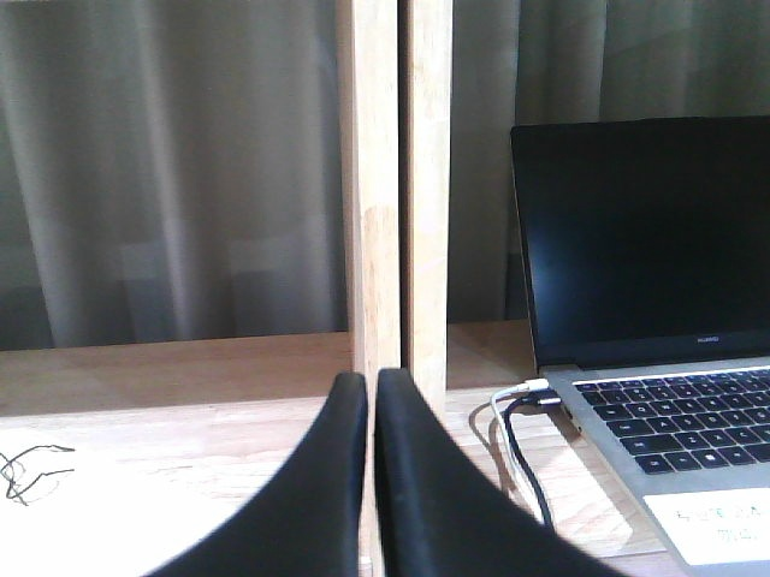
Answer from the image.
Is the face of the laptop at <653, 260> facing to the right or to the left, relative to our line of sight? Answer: to the right
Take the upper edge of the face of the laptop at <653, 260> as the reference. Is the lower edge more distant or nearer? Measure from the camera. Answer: nearer
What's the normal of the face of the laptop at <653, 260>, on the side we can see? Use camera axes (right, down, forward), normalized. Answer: [0.10, -0.09, -0.99]
